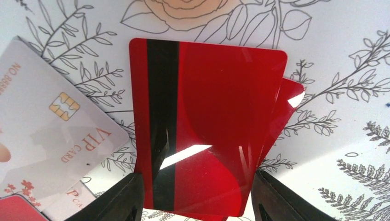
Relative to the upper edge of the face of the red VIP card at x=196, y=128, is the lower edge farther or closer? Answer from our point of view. farther
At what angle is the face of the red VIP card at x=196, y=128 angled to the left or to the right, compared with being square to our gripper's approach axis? 2 deg left
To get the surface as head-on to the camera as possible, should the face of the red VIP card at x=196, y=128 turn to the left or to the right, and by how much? turn it 4 deg right
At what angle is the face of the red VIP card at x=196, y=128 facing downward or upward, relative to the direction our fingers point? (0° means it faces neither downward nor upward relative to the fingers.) 1 deg down
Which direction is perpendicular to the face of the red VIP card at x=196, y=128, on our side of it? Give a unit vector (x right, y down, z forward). x=-0.06, y=0.44, z=-0.90
